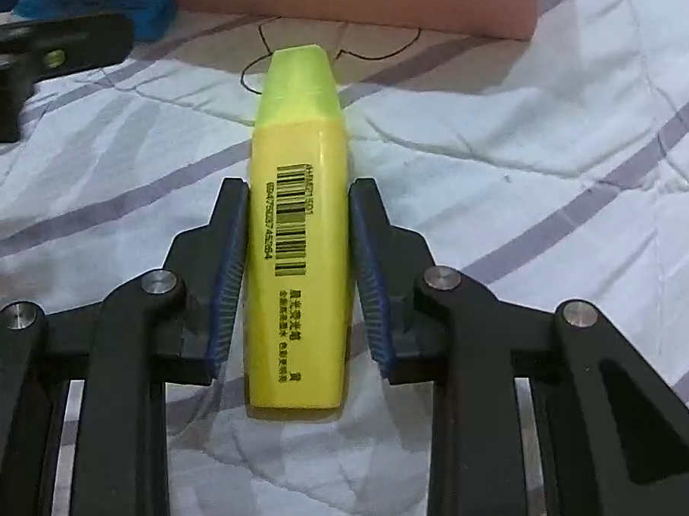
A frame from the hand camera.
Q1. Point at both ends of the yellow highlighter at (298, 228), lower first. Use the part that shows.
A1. (294, 408) and (301, 45)

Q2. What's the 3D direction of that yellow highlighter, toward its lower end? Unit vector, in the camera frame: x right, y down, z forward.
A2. x=0.02, y=0.97, z=-0.23

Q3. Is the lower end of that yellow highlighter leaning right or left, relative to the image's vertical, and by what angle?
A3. 1 degree left

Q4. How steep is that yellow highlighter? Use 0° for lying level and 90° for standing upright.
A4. 5 degrees

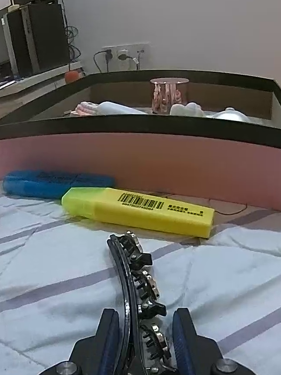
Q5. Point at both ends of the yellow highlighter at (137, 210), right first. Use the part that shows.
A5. (212, 223) and (61, 199)

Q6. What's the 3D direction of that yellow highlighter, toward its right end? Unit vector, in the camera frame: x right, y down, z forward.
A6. x=0.94, y=0.13, z=-0.31

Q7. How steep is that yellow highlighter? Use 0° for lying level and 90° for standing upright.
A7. 2 degrees

